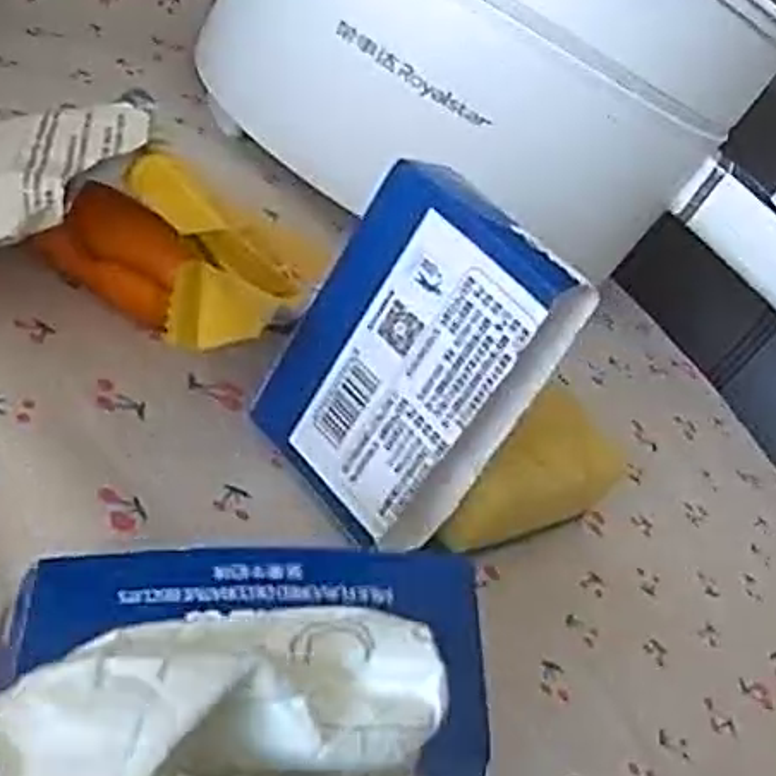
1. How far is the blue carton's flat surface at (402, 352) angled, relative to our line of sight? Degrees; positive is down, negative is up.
3
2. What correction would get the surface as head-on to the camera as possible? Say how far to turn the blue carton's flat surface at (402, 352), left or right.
turn it right by 35 deg
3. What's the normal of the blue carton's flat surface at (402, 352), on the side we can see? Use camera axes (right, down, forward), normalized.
[-0.59, 0.07, -0.81]
